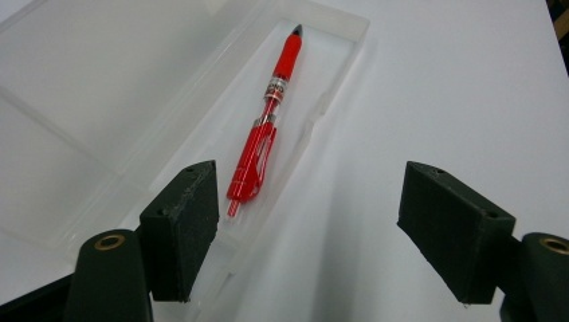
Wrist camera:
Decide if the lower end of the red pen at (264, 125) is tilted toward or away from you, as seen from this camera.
Toward.
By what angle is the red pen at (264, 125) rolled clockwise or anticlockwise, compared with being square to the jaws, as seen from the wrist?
19° clockwise.
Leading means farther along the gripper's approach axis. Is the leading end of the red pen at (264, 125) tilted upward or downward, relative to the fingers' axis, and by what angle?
45° up.
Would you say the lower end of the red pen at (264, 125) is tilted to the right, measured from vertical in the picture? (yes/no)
No.
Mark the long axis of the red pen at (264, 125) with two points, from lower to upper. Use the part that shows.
(234, 217) and (296, 26)
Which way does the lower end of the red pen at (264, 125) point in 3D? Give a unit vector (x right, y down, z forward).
(-0.24, 0.87, -0.43)
